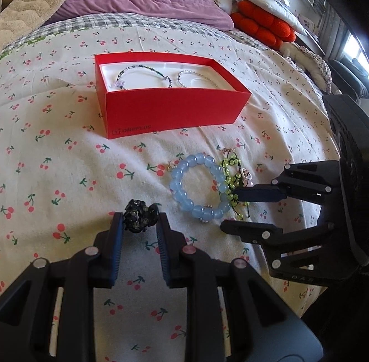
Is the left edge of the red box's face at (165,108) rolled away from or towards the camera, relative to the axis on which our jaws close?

Towards.

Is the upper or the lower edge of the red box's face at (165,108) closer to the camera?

Upper.

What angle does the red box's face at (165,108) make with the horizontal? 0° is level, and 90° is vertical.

85°.

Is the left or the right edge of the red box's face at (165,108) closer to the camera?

Left.

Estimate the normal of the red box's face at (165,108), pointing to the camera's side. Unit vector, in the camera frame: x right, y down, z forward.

[0.39, 0.85, -0.34]

